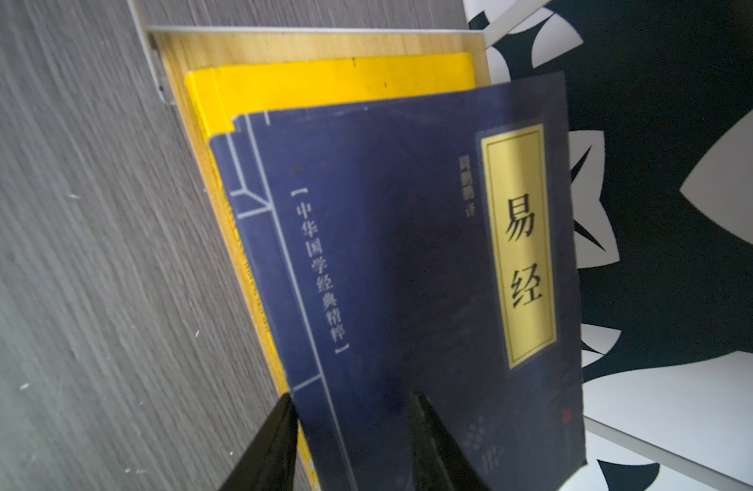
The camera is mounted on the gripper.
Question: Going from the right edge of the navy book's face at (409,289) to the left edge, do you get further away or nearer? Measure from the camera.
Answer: nearer

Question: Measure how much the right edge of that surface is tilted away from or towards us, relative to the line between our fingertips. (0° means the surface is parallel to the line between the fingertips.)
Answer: 22° away

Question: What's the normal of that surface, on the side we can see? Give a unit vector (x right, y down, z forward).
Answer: (0.45, 0.07, -0.89)

